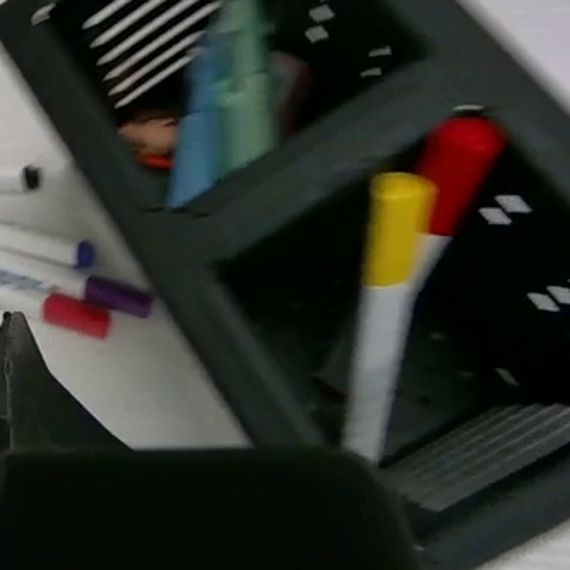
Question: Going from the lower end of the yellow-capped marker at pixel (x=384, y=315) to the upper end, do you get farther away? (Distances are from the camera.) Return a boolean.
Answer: False

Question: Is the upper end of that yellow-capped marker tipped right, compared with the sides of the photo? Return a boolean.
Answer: True

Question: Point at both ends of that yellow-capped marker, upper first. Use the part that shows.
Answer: (x=405, y=173) and (x=362, y=458)

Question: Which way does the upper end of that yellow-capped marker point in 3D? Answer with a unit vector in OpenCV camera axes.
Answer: x=0.03, y=-0.77, z=-0.64

